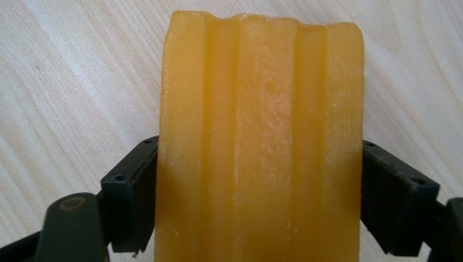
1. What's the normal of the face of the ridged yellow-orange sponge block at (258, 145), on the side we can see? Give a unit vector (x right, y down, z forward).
x=0.03, y=-0.02, z=-1.00
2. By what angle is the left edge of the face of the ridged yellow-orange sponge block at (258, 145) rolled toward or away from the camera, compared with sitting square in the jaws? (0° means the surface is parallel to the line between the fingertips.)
Toward the camera by 1°
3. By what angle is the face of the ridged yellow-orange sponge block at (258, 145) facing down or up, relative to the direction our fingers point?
Up by 19°
